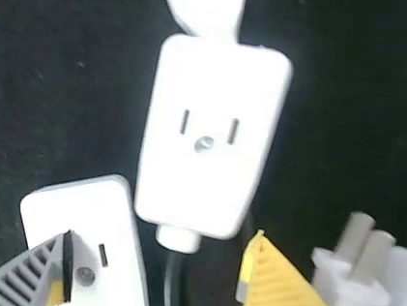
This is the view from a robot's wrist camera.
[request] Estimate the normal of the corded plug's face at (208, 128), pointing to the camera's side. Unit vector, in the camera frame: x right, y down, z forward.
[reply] x=0.11, y=0.33, z=-0.94
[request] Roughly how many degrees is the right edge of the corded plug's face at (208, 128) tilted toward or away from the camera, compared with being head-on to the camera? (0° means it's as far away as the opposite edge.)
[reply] Away by 7 deg
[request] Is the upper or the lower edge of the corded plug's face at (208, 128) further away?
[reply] Lower
